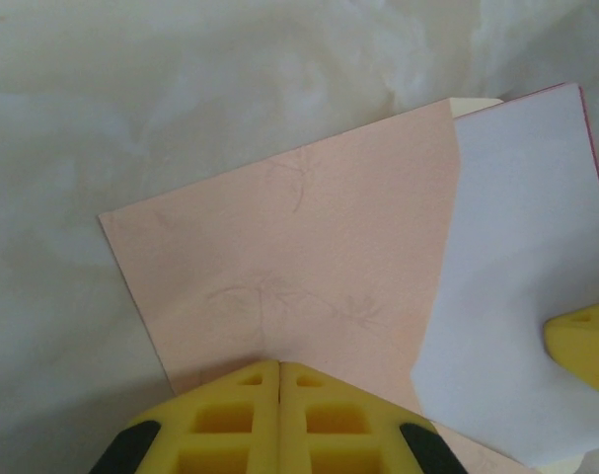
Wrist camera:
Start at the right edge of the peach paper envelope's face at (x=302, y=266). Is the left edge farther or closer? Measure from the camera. Closer
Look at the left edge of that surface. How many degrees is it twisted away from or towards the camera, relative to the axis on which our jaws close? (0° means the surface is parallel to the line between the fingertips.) Towards by 28 deg
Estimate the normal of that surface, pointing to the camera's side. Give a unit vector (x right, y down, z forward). (0.51, -0.01, -0.86)
